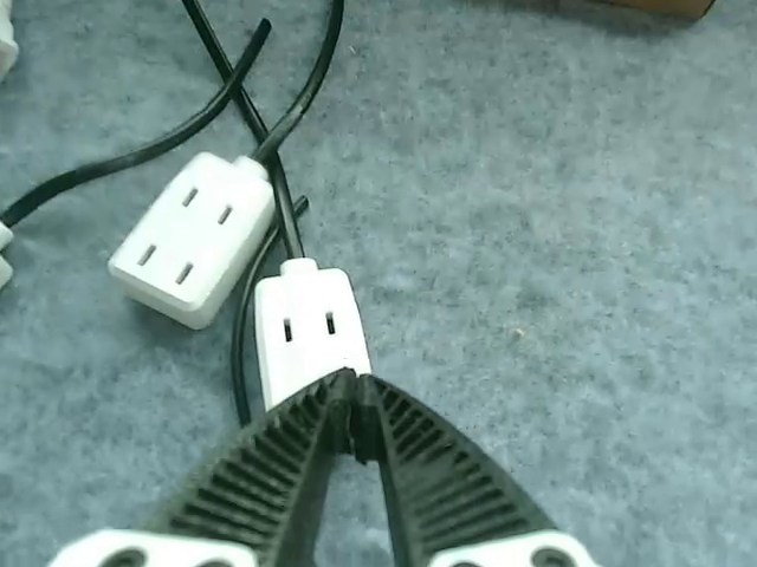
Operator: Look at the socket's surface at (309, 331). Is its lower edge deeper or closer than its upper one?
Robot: closer
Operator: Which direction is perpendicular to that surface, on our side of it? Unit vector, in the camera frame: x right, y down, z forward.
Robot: (0.09, -0.46, -0.88)
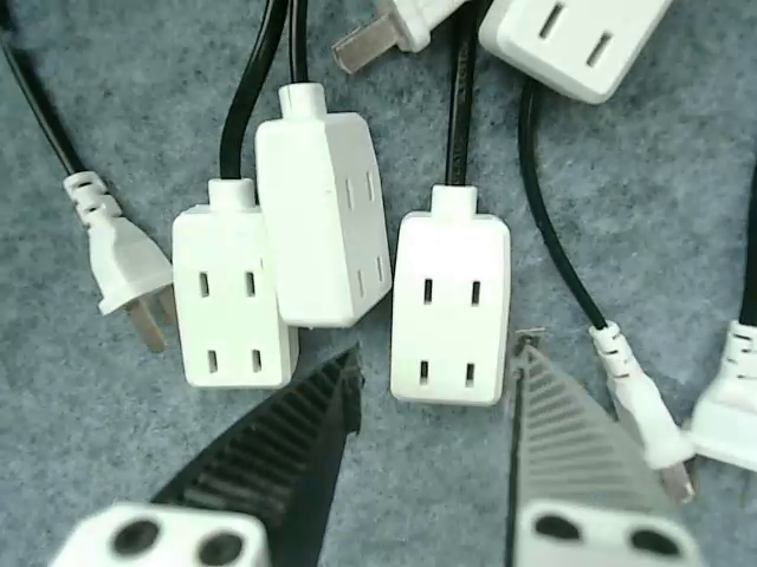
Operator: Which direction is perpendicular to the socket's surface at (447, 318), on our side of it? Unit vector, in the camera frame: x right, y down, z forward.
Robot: (-0.12, 0.21, -0.97)
